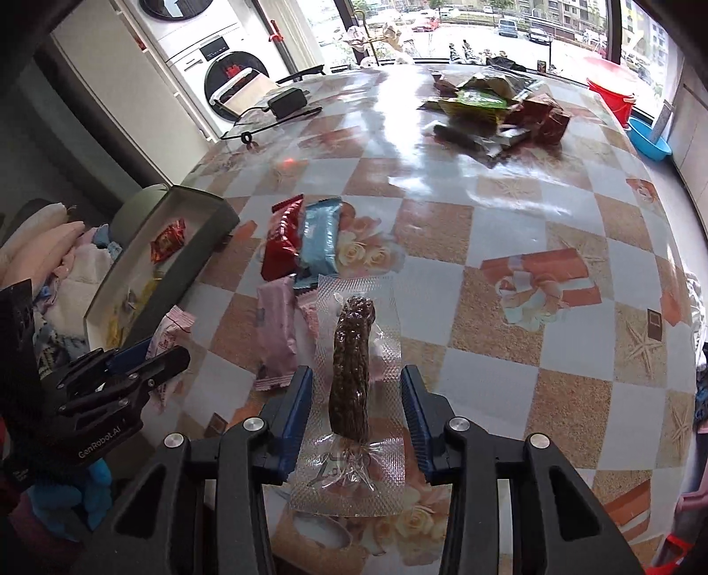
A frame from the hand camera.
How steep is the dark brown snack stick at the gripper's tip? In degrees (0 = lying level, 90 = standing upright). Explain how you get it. Ends: lower x=346, y=443; upper x=355, y=295
Axis, upper to lower (right, down, forward): [-0.06, 0.87, -0.48]
Up: [-0.28, -0.46, -0.84]
Result: 1°.
